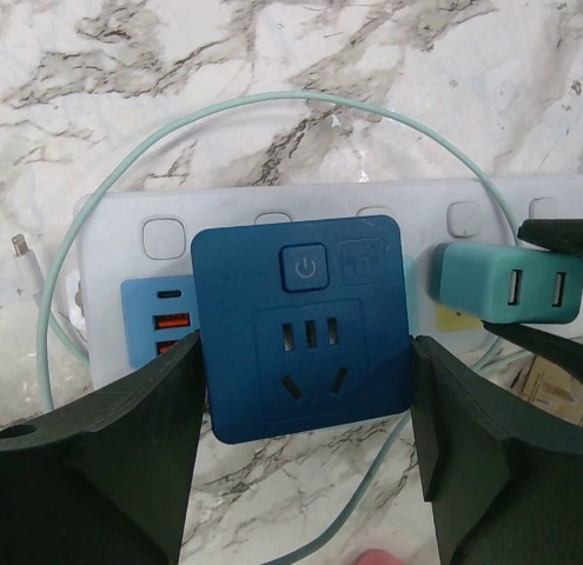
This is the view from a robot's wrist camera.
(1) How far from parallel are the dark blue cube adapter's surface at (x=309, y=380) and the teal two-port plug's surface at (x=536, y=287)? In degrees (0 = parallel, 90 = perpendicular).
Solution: 5°
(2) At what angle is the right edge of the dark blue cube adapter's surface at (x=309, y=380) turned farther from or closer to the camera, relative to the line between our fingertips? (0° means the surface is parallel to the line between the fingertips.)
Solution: Farther from the camera by 13°
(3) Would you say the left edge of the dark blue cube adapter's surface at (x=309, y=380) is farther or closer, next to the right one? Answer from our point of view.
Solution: Closer
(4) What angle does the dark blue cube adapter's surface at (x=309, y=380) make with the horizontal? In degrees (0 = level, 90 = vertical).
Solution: 2°
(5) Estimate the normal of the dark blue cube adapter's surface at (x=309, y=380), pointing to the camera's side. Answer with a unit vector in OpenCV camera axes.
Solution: x=0.13, y=0.02, z=-0.99
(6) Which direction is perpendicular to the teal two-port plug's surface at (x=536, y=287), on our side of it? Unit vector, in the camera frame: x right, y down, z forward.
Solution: x=0.13, y=0.10, z=-0.99
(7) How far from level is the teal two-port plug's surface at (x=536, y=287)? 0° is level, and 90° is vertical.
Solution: 4°
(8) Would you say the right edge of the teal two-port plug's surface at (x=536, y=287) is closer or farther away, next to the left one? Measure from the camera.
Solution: Farther away
